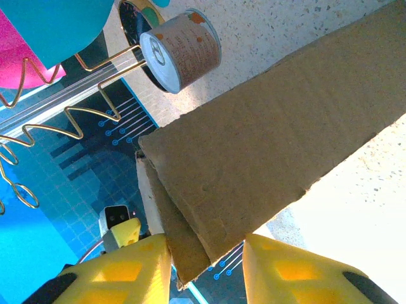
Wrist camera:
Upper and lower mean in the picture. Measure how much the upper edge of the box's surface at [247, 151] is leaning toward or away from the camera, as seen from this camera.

14° away from the camera

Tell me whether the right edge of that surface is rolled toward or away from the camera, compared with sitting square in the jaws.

away from the camera

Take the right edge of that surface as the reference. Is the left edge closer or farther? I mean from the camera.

closer

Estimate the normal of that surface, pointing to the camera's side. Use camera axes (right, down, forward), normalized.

x=0.21, y=-0.23, z=-0.95

